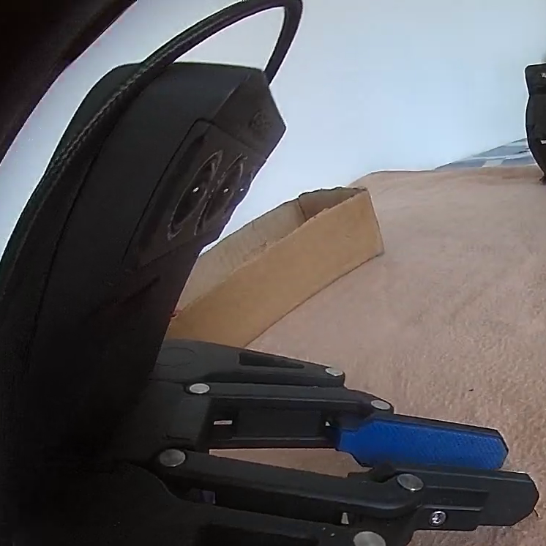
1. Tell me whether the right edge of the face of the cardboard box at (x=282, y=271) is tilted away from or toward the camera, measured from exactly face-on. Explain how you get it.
Normal (right, down, forward): x=0.43, y=0.19, z=-0.88
Result: Away
